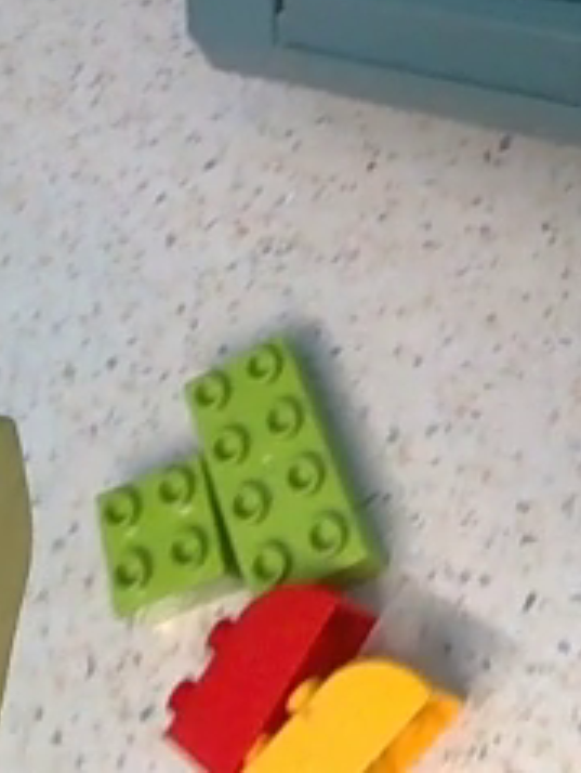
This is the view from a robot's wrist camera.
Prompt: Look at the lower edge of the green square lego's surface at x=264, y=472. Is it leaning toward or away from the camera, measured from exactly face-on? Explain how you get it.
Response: Normal (right, down, forward): [-0.34, -0.28, -0.90]
Result: Toward the camera

